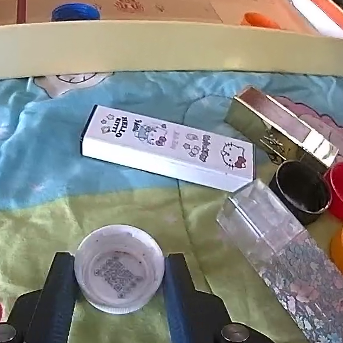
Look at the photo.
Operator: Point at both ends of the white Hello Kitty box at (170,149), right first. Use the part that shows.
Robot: (255,173) and (84,127)
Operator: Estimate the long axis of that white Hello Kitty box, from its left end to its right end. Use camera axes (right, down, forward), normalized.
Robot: [0.97, 0.26, 0.03]
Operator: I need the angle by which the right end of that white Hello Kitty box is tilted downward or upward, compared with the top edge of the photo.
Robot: 15 deg down
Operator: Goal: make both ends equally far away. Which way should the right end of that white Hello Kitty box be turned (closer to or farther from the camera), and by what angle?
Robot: Turn it 1 deg closer to the camera
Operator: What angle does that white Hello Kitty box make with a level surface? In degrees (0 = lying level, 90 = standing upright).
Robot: 1 deg
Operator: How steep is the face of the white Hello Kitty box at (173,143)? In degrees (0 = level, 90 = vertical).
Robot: 1 deg
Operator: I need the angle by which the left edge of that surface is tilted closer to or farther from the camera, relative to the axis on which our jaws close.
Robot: 4 deg closer
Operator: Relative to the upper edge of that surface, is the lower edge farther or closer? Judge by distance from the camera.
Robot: Closer
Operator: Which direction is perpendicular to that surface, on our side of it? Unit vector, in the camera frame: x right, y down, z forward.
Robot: [0.19, -0.60, -0.77]
